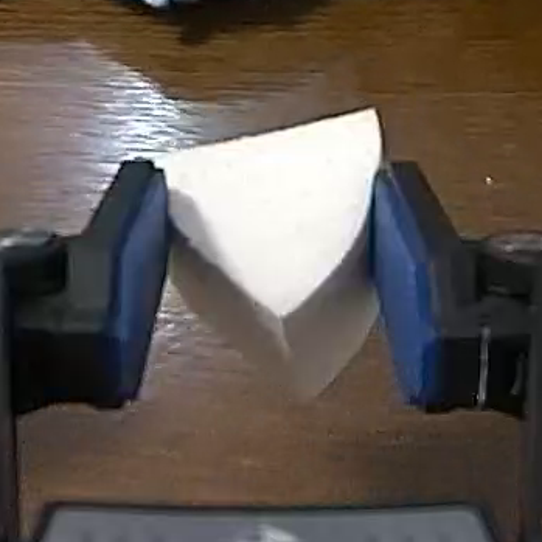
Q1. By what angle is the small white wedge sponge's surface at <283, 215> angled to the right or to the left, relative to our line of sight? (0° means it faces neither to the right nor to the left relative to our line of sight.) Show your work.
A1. Normal (right, down, forward): [-0.06, -0.63, -0.77]
Result: to the left by 4 degrees

